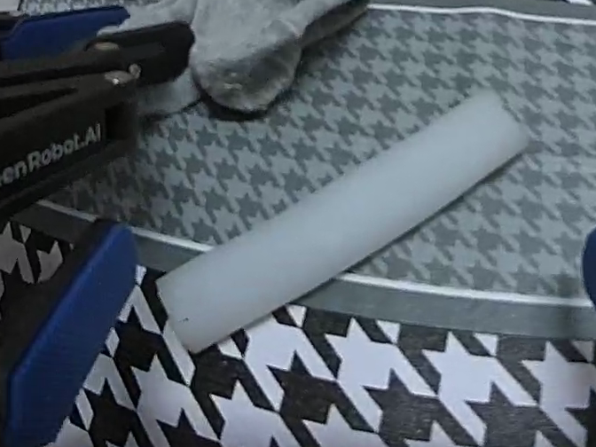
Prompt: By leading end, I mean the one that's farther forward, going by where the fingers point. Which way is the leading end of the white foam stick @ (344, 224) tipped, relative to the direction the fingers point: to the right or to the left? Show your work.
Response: Ends: right (513, 113); left (169, 324)
Axis, left to right (right, down, forward): [0.86, -0.52, 0.04]
Fingers: [0.10, -0.52, 0.85]
Result: to the right

